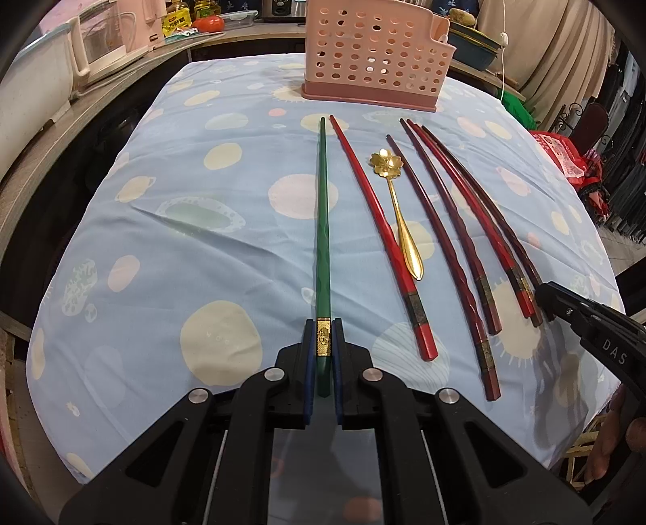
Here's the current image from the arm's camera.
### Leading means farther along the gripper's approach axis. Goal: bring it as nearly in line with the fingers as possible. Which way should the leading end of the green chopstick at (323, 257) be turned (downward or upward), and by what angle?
Turn it 44 degrees downward

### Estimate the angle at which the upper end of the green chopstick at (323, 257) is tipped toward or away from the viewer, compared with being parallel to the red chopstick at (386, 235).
3 degrees away from the viewer

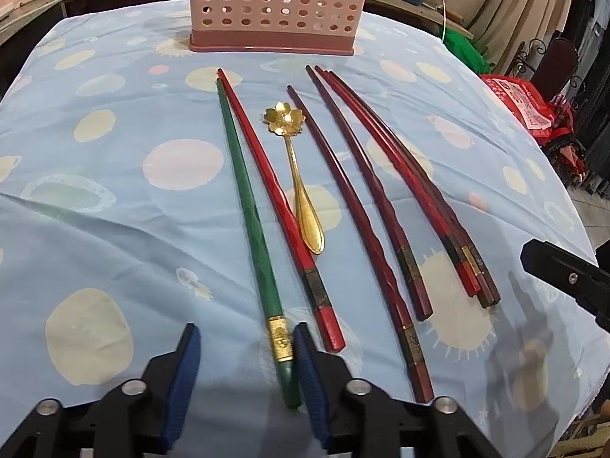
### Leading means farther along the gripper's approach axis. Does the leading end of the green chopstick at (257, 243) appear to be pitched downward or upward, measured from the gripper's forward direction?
Upward

